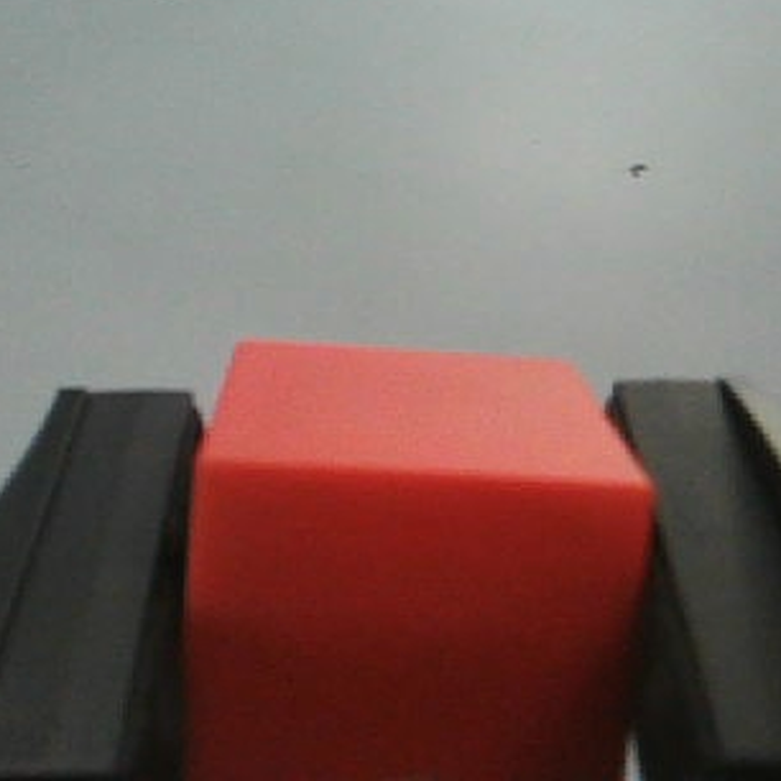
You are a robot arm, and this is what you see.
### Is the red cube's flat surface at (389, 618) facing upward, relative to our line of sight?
Nope

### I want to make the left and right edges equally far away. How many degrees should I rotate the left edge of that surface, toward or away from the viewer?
Turn it 2° away from the viewer

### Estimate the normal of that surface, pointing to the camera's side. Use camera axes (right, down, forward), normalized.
x=0.03, y=0.46, z=-0.89

